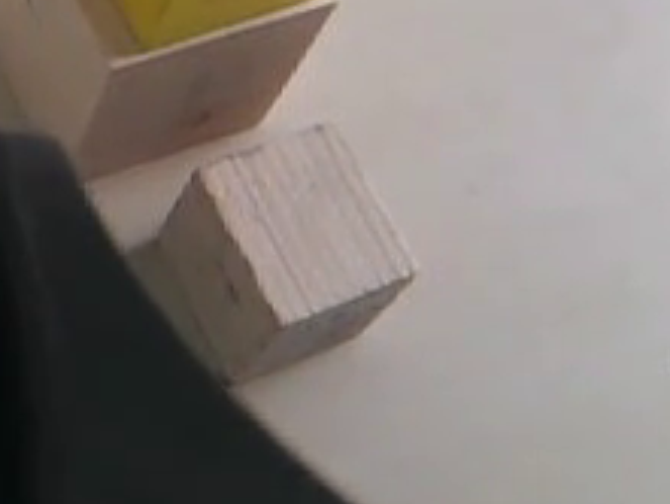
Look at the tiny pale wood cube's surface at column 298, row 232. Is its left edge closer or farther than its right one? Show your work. Normal (right, down, forward): x=0.28, y=-0.48, z=-0.83
Result: closer
